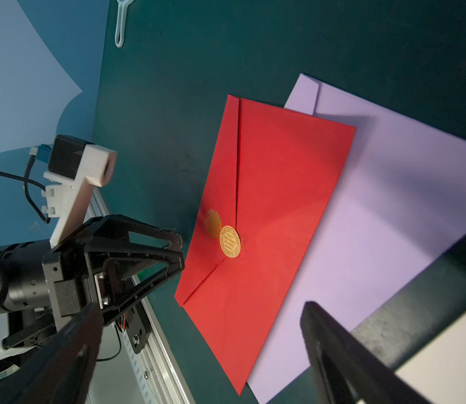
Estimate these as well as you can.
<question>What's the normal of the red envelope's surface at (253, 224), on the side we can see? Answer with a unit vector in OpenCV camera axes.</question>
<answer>[-0.65, 0.09, -0.75]</answer>
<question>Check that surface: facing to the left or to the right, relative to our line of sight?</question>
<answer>To the left.</answer>
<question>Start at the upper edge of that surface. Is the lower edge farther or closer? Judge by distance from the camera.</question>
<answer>Farther.</answer>
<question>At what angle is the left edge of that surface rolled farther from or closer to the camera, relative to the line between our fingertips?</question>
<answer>Farther from the camera by 49°.</answer>
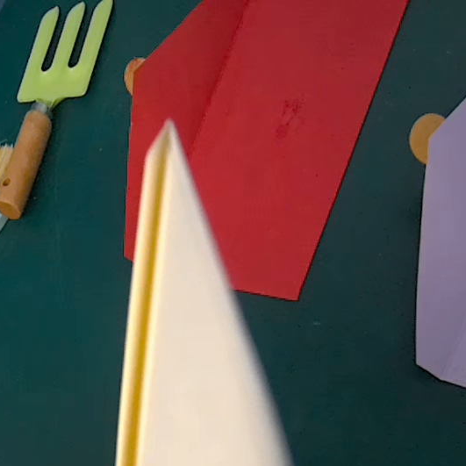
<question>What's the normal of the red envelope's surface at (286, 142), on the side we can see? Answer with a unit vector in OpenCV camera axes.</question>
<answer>[-0.23, -0.53, -0.81]</answer>
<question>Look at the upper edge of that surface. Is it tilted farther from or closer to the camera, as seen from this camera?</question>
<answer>Farther from the camera.</answer>
